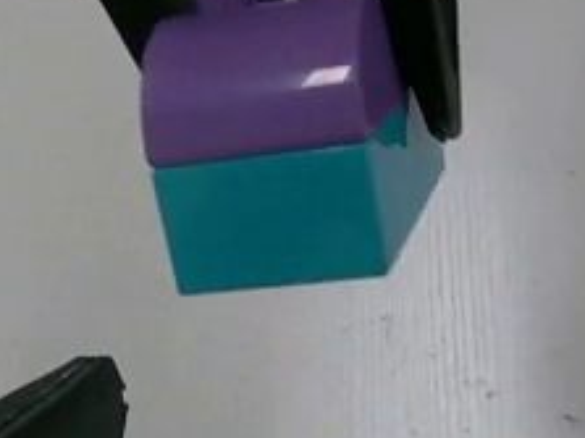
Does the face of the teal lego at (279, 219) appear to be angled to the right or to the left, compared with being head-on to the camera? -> left
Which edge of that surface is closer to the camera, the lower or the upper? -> upper
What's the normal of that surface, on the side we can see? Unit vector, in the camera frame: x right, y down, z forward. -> (-0.28, 0.31, -0.91)
